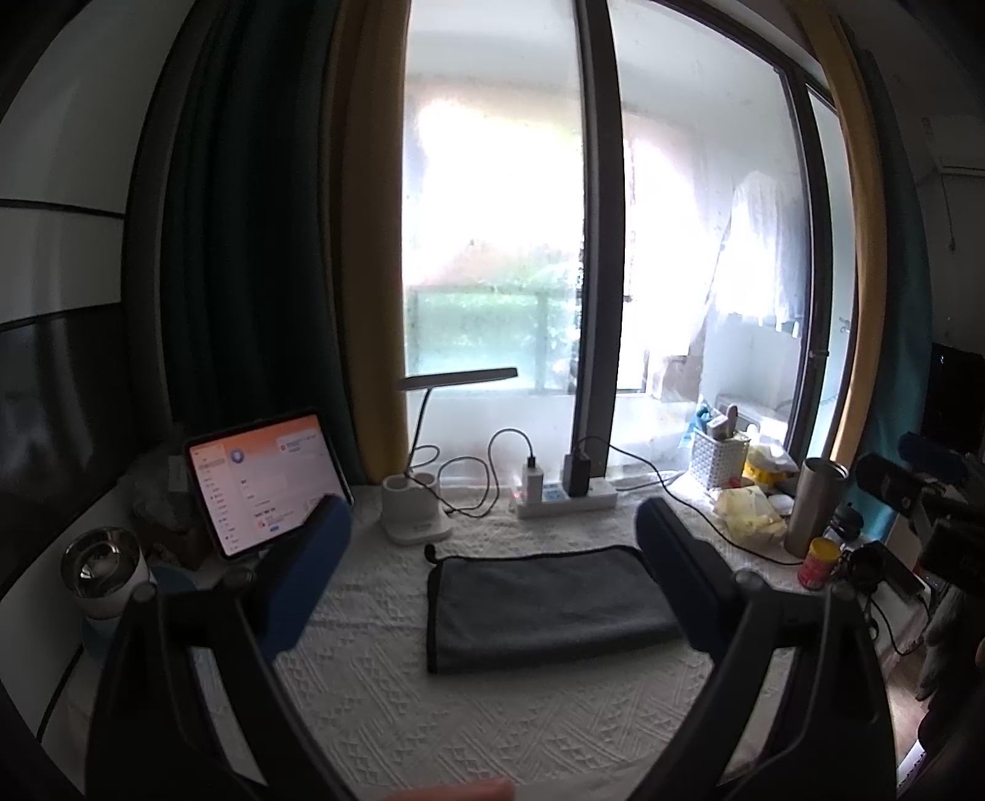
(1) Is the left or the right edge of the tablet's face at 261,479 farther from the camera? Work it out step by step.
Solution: Normal (right, down, forward): (0.76, -0.27, -0.59)
Result: right
